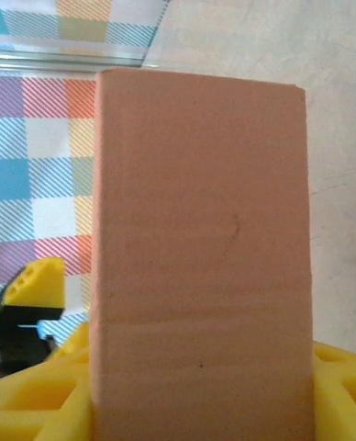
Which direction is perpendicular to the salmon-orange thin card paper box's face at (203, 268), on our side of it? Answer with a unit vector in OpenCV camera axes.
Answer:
x=0.10, y=-0.07, z=-0.99
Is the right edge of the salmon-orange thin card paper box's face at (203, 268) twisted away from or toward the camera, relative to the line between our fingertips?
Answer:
Away.
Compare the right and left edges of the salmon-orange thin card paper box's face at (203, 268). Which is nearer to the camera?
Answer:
Left.
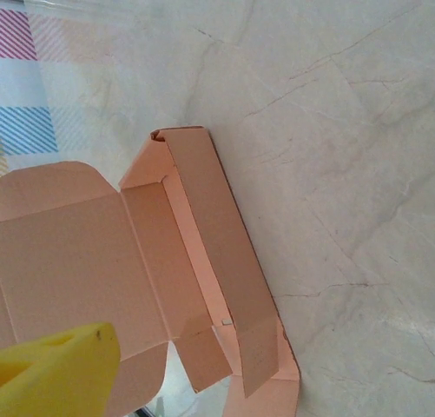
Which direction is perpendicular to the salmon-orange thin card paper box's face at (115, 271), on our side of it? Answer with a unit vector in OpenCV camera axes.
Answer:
x=0.42, y=-0.26, z=-0.87
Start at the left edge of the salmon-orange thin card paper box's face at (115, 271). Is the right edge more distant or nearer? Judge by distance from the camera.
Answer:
More distant.
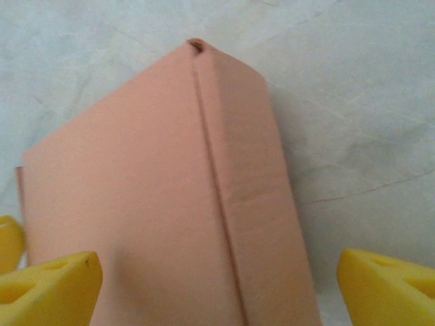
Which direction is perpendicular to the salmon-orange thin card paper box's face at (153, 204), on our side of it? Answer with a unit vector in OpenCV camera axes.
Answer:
x=-0.58, y=-0.03, z=-0.81
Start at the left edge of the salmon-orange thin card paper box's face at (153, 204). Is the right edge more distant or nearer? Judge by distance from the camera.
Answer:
Nearer.
